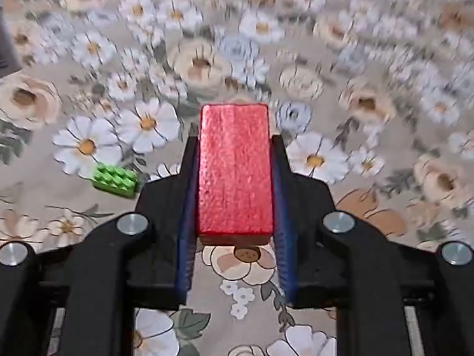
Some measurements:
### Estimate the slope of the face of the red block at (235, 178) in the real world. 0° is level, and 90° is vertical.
17°

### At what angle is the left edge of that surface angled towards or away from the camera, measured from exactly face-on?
2° towards the camera

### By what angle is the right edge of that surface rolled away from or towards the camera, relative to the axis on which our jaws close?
2° away from the camera

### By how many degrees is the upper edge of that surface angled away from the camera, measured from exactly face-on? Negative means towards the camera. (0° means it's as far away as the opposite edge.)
17

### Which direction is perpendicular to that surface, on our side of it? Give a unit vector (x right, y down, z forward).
(0.05, -0.29, -0.95)

